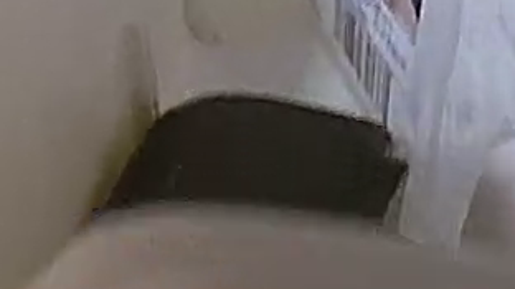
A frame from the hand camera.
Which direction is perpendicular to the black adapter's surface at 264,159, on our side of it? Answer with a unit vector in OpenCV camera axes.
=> (0.03, -0.70, -0.72)
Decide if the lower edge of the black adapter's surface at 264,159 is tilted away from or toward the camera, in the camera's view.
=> toward
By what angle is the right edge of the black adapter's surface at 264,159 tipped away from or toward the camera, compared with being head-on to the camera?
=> 3° away
